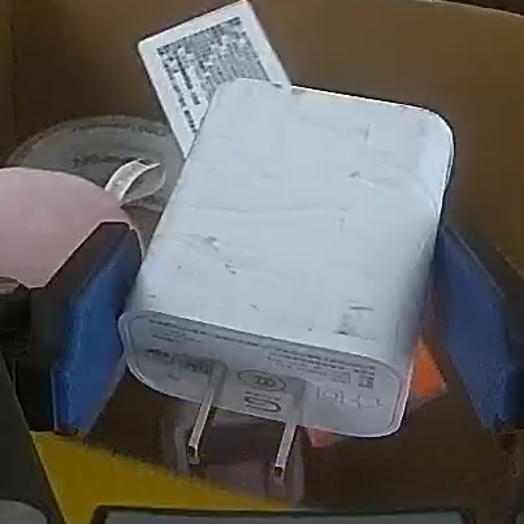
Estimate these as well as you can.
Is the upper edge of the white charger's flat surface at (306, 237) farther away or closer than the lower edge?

farther away

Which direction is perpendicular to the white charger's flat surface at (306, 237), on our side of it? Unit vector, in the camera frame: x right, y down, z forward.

(-0.04, -0.56, -0.83)

